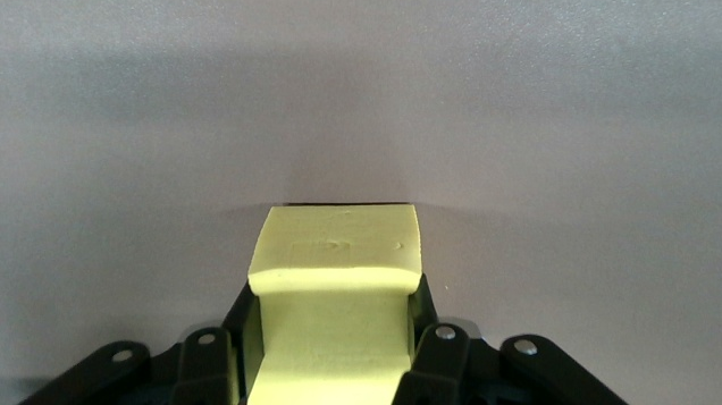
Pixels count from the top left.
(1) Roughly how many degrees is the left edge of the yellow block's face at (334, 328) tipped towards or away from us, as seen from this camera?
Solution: Away by 5 degrees.
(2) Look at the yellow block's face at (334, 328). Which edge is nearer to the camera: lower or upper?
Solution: Upper.
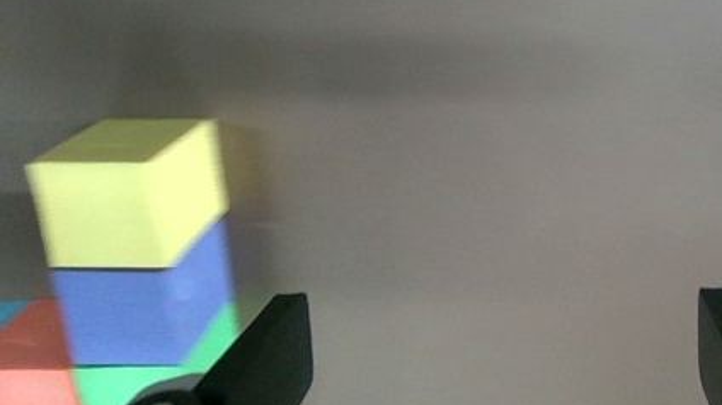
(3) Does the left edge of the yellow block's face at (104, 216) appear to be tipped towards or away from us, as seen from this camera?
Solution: Away.
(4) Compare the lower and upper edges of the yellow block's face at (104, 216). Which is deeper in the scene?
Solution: Lower.
